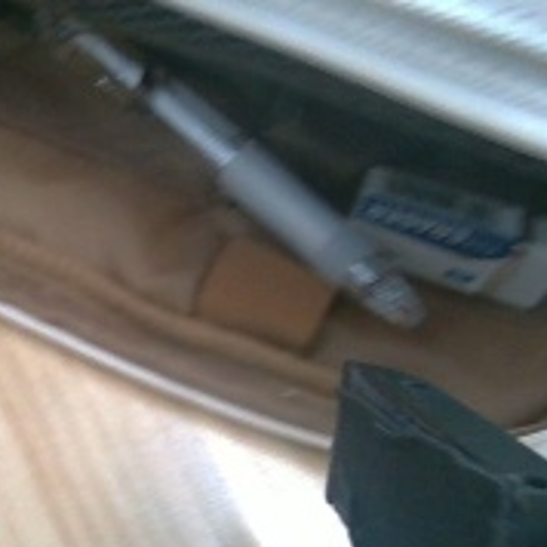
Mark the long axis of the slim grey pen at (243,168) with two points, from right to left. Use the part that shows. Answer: (417,323) and (68,14)
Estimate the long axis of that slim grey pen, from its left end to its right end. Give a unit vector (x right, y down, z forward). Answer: (0.66, 0.66, -0.35)
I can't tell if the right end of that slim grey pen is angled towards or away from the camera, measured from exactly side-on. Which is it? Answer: Towards
